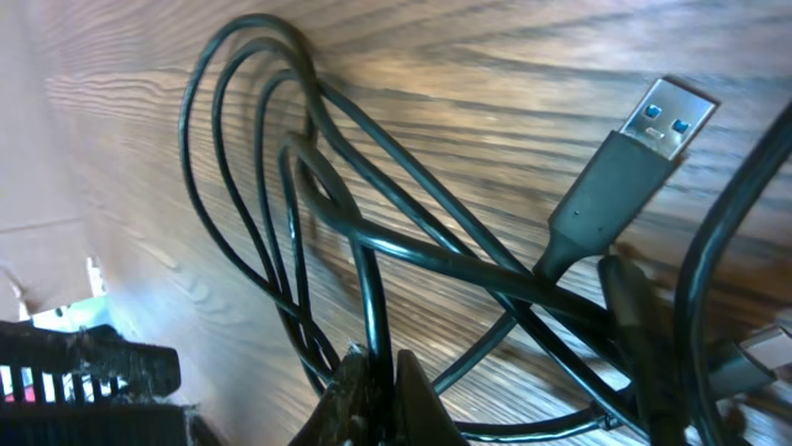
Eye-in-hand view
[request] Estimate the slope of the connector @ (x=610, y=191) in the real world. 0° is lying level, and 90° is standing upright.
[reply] 6°
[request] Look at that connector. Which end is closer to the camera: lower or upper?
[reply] upper
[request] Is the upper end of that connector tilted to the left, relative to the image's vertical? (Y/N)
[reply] N
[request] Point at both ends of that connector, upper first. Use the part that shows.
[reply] (x=692, y=90) and (x=541, y=277)
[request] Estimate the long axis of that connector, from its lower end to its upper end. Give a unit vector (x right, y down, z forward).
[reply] x=0.39, y=-0.77, z=-0.50
